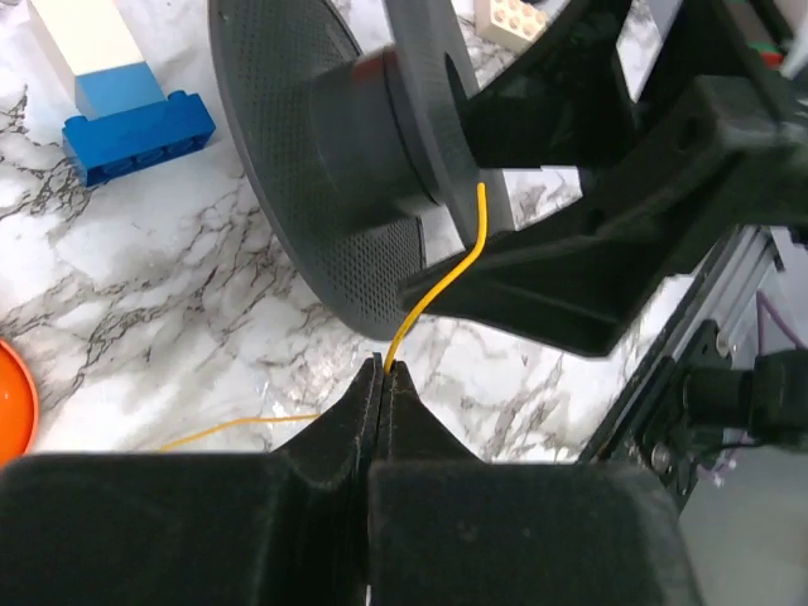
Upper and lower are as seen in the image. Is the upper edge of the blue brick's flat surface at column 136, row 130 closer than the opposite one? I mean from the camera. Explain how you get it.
Normal (right, down, forward): x=0.54, y=-0.08, z=-0.84
Result: no
